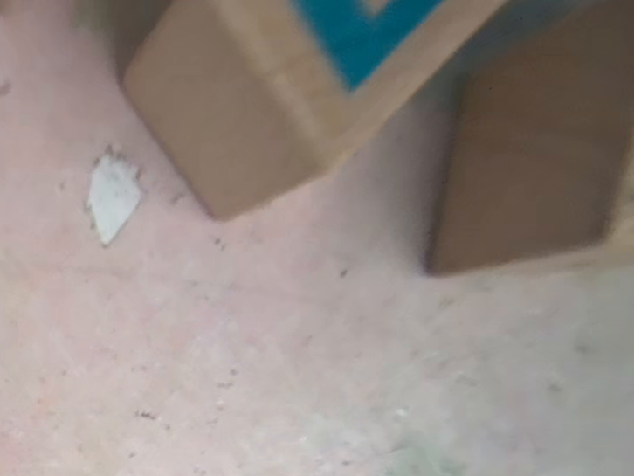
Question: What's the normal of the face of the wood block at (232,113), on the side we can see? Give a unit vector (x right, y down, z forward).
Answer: x=-0.59, y=0.62, z=-0.52

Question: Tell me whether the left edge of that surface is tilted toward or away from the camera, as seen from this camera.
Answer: Away from the camera.

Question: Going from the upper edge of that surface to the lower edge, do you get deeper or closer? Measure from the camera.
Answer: Deeper.

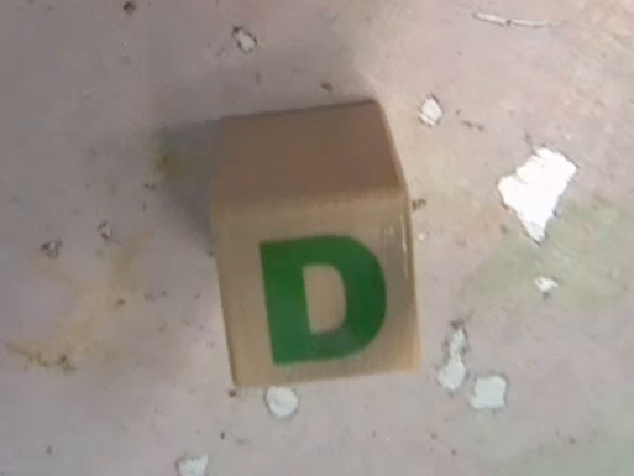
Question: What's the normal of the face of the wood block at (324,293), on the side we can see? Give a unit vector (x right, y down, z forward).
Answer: x=0.02, y=0.54, z=-0.84

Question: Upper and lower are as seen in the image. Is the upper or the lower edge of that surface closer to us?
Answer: The upper edge.

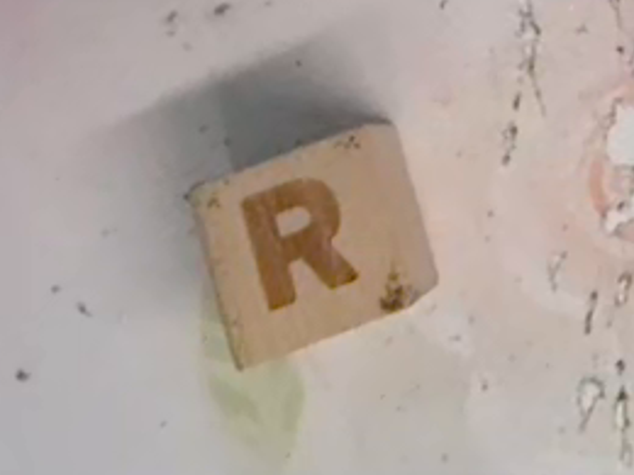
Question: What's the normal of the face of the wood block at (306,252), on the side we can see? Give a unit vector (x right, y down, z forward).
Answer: x=-0.19, y=0.11, z=-0.98

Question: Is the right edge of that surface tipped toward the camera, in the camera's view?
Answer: Yes.

